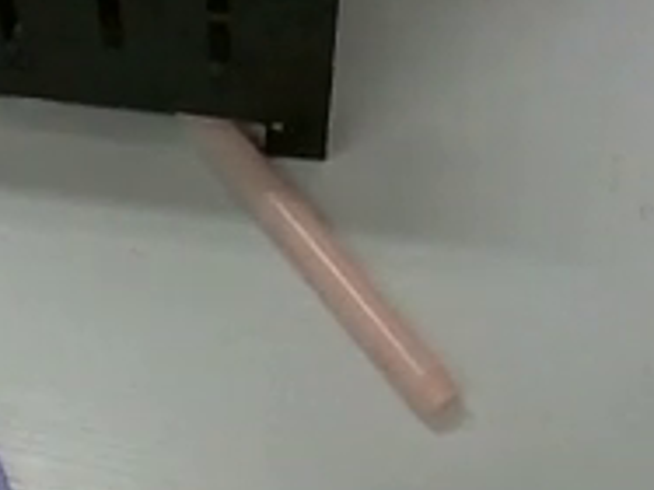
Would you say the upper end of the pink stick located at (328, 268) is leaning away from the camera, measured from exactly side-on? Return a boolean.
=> true
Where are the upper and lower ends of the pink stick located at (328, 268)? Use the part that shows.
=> (199, 115) and (458, 423)
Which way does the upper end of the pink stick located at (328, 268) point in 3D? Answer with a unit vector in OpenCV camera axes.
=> [-0.60, -0.71, 0.35]
